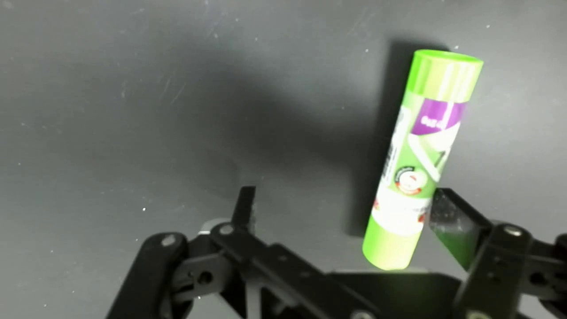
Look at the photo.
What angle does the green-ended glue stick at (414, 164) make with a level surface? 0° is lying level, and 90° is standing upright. 1°
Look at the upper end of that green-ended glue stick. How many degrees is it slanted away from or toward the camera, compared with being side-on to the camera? 24° toward
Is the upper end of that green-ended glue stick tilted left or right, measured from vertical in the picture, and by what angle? 18° right
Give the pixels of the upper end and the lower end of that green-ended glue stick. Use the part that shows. (451, 52) and (380, 268)
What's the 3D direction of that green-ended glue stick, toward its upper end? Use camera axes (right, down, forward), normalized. (0.12, -0.90, -0.43)
